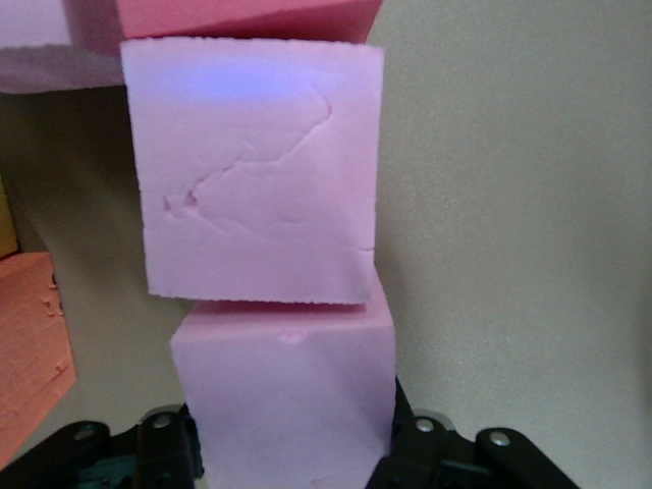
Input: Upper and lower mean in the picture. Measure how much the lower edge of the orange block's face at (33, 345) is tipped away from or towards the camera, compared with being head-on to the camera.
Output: 0°
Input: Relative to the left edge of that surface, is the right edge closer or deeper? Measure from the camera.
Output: deeper
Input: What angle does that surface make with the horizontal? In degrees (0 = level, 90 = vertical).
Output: 84°
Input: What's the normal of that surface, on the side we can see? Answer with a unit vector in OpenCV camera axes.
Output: [1.00, -0.05, 0.08]
